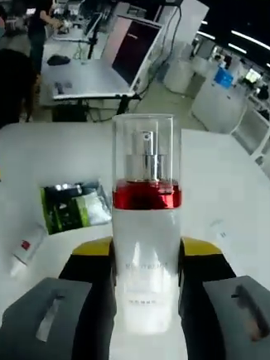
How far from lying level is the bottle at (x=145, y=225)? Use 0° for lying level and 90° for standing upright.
42 deg

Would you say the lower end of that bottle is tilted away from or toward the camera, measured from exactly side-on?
Away from the camera

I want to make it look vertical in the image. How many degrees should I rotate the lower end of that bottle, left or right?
Turn it left by 1 deg

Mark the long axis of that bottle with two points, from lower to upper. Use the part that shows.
(x=147, y=333) and (x=145, y=114)

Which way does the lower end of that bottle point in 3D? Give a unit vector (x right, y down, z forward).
(0.01, 1.00, 0.09)

